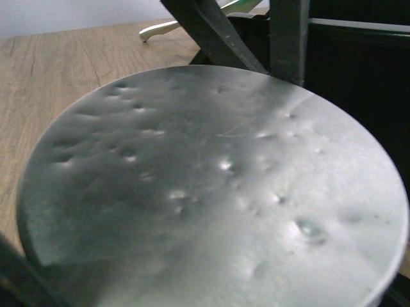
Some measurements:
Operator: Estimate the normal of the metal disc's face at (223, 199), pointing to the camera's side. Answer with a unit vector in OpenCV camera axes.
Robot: [0.00, -0.71, -0.71]
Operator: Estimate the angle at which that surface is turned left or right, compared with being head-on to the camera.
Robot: 4° right
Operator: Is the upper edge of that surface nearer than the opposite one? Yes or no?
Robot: no
